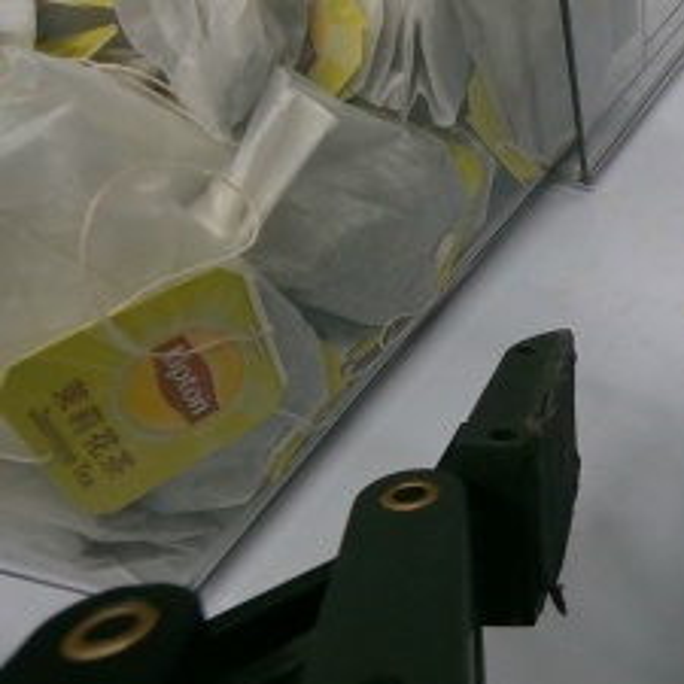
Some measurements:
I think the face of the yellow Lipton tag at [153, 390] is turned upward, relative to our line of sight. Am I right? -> No
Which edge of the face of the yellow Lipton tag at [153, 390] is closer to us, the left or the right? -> The left edge
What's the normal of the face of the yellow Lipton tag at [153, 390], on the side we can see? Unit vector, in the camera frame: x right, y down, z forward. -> (0.62, 0.36, -0.70)
